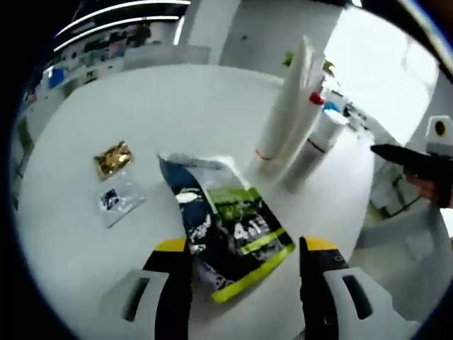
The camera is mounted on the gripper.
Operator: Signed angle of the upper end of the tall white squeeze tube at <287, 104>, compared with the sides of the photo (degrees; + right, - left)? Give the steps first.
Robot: Ends: upper <311, 39>; lower <259, 171>
Result: 21
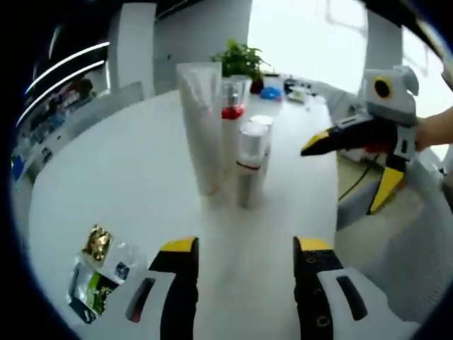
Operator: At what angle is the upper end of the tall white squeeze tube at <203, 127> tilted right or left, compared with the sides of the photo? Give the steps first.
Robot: Ends: upper <199, 61>; lower <211, 195>
Result: Left by 5 deg.
